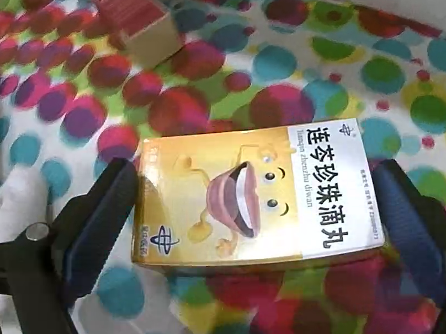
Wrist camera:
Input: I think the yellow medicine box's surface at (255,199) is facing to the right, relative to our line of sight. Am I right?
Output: Nope
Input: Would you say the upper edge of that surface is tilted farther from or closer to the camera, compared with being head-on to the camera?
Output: Farther
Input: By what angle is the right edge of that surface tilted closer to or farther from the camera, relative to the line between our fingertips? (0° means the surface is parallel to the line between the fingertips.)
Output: 9 degrees closer
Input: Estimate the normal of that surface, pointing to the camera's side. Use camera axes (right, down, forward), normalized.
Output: x=-0.23, y=-0.36, z=-0.91
